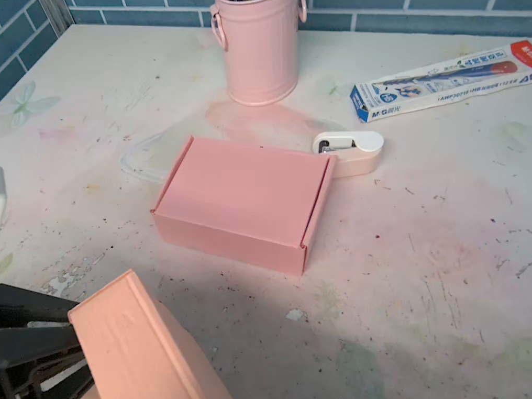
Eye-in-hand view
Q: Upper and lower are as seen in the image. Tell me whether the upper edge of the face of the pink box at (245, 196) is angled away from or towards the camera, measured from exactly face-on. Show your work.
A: Normal (right, down, forward): x=-0.05, y=-0.64, z=-0.77
Result: away
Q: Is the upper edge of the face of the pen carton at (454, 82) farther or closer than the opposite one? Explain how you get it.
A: Normal (right, down, forward): x=-0.07, y=-0.68, z=-0.73
Result: farther
